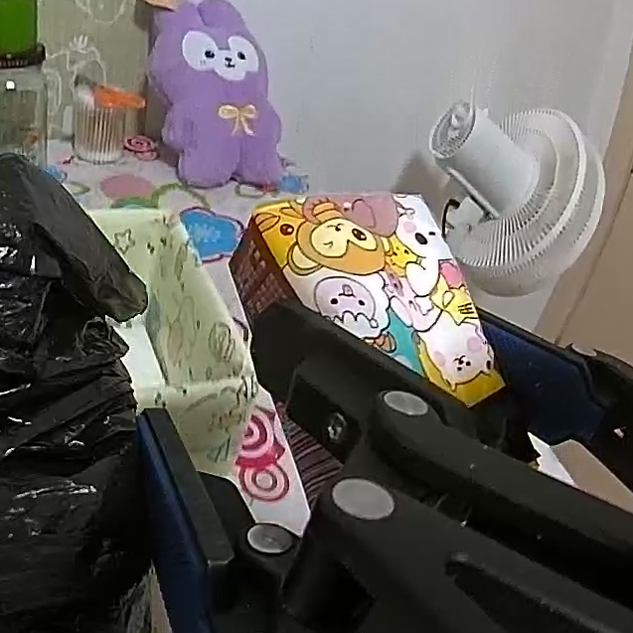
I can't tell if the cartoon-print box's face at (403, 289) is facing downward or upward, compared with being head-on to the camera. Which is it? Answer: upward
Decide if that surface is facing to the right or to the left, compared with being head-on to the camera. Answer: to the right
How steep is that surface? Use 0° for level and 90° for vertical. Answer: 22°
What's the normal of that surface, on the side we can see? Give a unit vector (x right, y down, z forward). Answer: (0.48, -0.49, -0.73)
